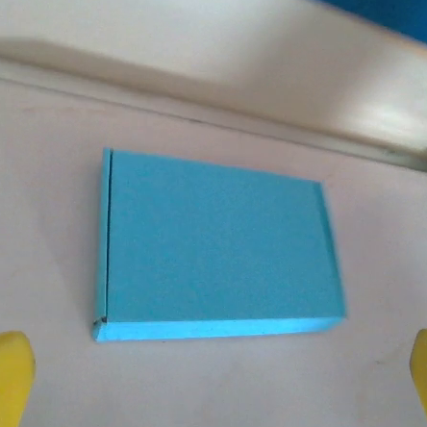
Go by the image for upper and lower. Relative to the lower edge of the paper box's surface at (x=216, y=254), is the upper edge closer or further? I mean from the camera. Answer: further
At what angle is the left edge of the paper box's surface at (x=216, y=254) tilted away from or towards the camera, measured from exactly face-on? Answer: 25 degrees towards
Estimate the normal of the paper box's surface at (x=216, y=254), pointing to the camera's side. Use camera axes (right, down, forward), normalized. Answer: x=0.39, y=-0.41, z=-0.82
